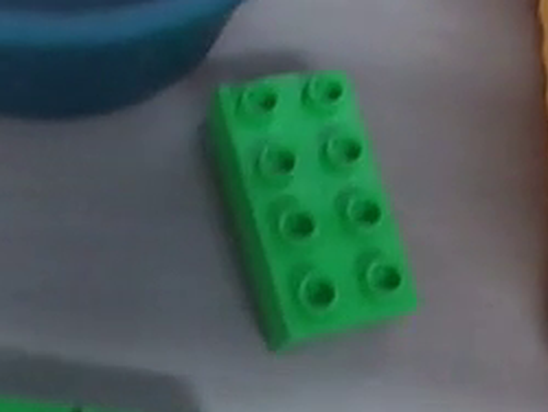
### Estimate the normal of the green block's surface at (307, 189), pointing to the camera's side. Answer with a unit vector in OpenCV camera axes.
x=0.23, y=-0.36, z=-0.91

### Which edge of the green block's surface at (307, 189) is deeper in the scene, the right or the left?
the right edge

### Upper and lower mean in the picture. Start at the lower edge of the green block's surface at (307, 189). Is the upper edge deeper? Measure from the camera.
yep

